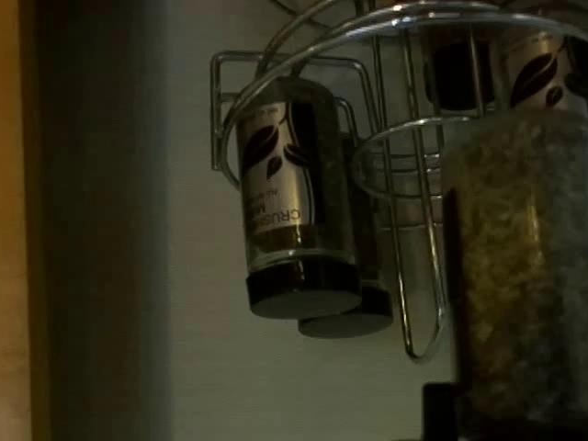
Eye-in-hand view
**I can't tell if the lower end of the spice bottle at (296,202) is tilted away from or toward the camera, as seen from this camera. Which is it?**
toward

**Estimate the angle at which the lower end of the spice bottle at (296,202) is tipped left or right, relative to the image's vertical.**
5 degrees right

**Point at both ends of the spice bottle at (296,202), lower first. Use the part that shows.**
(305,318) and (286,77)

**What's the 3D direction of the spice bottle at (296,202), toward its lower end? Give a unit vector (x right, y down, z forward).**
x=0.06, y=0.95, z=-0.31

